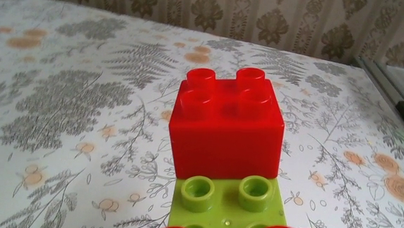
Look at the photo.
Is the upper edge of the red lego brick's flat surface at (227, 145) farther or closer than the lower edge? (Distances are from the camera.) closer
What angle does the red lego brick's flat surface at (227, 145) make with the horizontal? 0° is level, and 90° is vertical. 90°
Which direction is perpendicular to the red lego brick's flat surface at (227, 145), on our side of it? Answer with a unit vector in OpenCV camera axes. x=-0.07, y=0.52, z=-0.85
